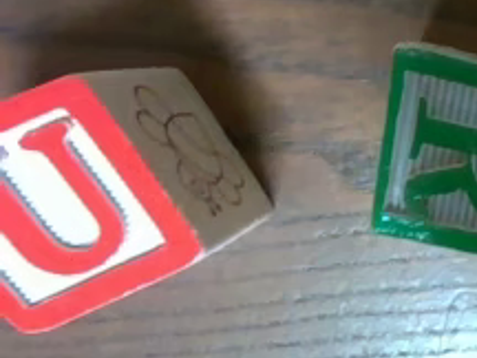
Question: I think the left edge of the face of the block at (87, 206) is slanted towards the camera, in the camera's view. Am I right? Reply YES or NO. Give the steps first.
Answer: Normal (right, down, forward): (-0.34, 0.20, -0.92)
Result: NO

